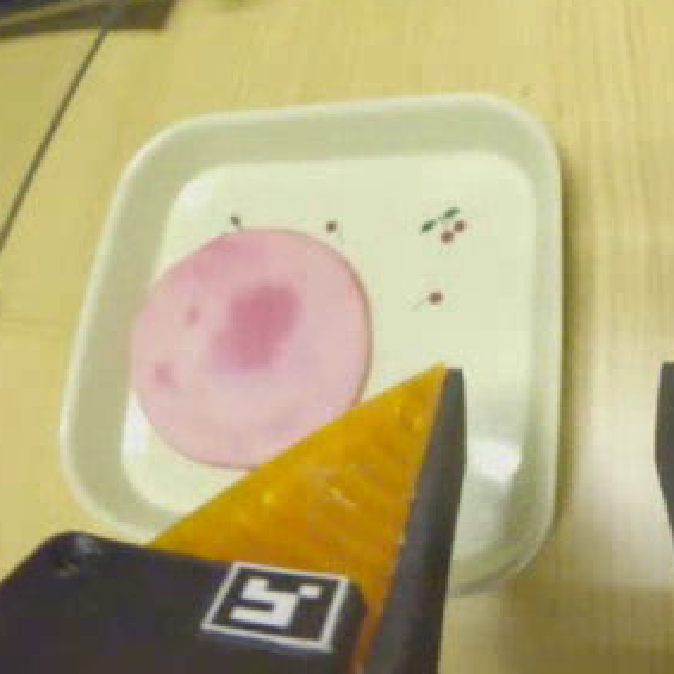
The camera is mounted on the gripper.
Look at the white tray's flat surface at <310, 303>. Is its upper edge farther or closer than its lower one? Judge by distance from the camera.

farther

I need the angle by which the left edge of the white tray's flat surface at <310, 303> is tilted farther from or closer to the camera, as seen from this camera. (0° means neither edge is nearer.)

farther by 27°

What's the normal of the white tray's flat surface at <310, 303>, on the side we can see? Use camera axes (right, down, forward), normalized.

[-0.41, -0.24, -0.88]

